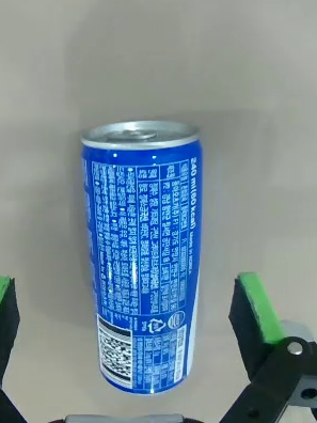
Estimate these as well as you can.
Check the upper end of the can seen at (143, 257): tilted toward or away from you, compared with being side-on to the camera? toward
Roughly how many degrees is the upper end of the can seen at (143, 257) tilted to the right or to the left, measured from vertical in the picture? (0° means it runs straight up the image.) 0°
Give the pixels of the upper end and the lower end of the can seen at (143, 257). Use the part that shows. (141, 121) and (141, 393)
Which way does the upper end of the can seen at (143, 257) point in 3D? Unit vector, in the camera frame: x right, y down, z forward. [0.00, -0.94, -0.34]
